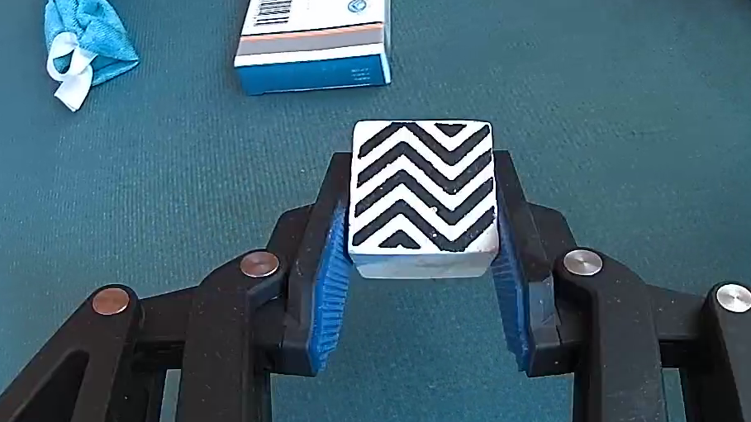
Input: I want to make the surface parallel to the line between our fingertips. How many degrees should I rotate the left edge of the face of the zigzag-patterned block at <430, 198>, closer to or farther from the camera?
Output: turn it 2° farther from the camera
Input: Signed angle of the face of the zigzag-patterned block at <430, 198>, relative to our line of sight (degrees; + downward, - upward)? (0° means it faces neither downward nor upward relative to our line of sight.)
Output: -20
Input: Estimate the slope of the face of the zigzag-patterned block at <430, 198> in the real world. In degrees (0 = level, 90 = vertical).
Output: 8°
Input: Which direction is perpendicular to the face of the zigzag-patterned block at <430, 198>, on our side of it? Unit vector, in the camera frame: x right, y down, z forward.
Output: (-0.05, -0.32, -0.94)
